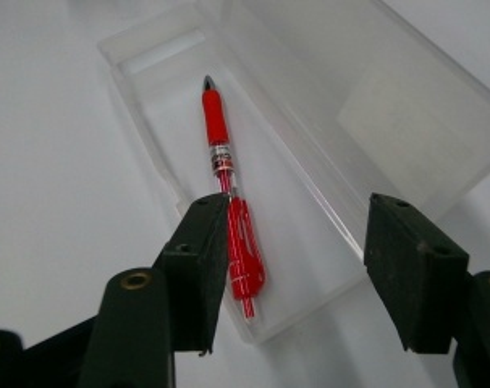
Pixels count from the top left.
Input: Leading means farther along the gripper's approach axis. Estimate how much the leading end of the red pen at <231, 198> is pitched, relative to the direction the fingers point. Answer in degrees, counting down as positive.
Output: -45
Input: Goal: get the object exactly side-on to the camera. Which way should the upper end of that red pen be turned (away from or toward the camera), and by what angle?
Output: turn it toward the camera by 30 degrees
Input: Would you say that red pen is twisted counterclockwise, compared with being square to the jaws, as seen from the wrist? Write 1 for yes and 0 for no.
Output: 1
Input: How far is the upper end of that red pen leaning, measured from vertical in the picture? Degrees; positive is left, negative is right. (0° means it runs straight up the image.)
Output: 12
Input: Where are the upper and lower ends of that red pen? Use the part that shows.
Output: <205, 76> and <258, 318>
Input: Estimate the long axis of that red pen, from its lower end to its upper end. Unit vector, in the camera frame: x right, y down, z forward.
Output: [-0.21, -0.87, 0.45]
